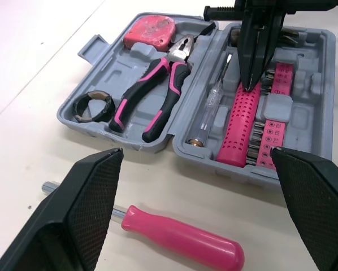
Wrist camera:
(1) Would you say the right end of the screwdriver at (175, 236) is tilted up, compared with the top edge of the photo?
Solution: No.
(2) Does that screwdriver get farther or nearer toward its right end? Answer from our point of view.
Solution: Nearer.
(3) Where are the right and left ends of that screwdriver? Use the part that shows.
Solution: (243, 261) and (112, 211)
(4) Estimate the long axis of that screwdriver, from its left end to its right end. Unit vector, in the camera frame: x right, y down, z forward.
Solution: (0.89, 0.19, -0.40)
